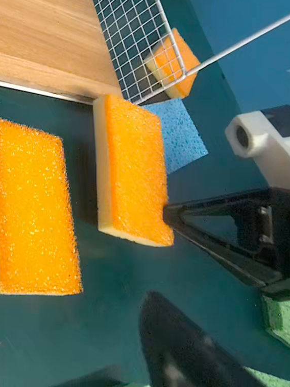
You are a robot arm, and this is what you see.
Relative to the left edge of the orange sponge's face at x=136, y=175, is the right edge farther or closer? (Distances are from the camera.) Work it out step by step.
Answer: Normal (right, down, forward): [0.80, -0.16, -0.58]
Result: farther
